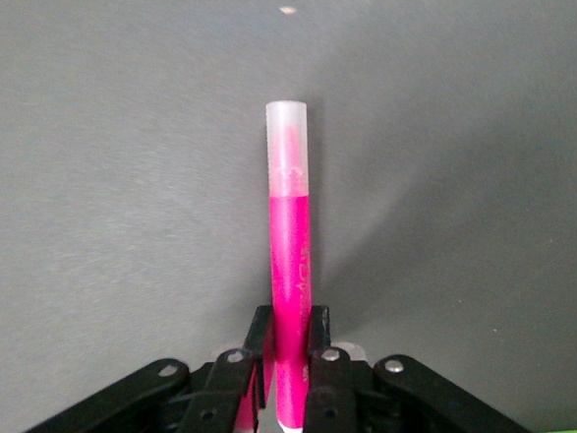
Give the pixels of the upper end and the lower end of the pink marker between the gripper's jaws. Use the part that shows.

column 289, row 101 and column 291, row 432

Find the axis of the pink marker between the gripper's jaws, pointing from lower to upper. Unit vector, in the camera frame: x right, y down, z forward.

[-0.01, -0.99, -0.10]

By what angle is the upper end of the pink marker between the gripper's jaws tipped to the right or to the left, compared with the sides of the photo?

0°

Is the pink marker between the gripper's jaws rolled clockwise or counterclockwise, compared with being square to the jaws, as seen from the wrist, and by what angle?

1° clockwise

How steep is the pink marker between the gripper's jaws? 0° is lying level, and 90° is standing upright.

2°

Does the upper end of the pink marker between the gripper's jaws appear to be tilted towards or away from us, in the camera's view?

towards us

